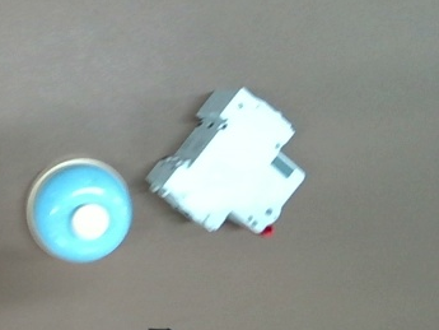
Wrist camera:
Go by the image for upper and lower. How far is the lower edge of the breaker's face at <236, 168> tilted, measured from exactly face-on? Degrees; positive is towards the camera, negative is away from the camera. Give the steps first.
Normal (right, down, forward): [0.42, 0.12, -0.90]
Result: -8

